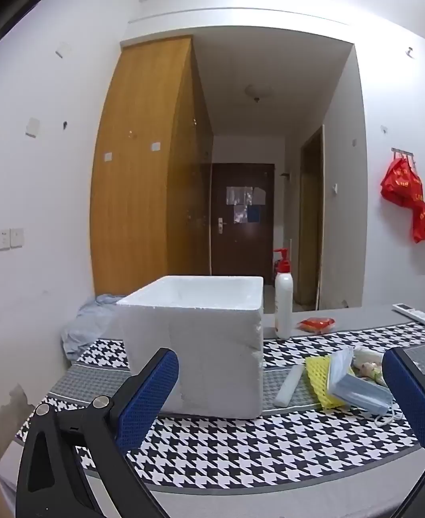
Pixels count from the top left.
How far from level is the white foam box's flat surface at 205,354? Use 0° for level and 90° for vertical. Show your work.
Normal (right, down, forward): [-0.20, 0.13, -0.97]
Up: [-0.04, -0.99, -0.13]
Result: 90 deg.

